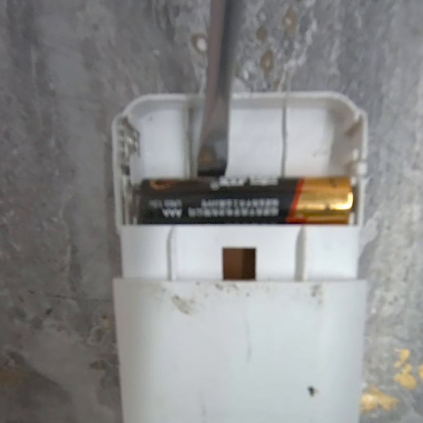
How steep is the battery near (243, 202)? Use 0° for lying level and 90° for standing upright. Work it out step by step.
Ends: left (133, 202); right (354, 202)
Axis, right to left (right, down, forward): x=-1.00, y=0.01, z=0.07
Up: x=-0.09, y=-0.03, z=-1.00
Result: 1°
